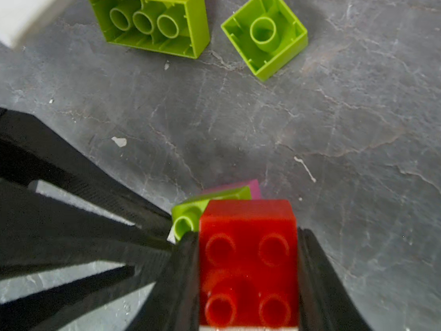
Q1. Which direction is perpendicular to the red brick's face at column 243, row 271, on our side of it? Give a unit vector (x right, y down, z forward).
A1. x=-0.15, y=0.02, z=-0.99

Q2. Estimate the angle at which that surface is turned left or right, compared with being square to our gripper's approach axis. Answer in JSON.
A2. {"direction": "left", "degrees": 4}

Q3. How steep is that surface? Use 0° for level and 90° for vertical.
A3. 12°

